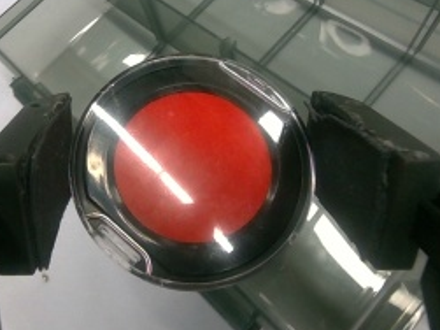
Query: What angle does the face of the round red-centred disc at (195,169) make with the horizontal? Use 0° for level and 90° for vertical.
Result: 11 deg
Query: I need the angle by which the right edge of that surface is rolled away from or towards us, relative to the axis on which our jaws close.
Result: 3 deg towards
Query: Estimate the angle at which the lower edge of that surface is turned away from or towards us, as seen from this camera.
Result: 15 deg towards
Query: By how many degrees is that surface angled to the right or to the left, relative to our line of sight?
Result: 2 deg right
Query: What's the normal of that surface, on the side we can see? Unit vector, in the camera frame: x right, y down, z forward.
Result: x=0.09, y=-0.27, z=-0.96
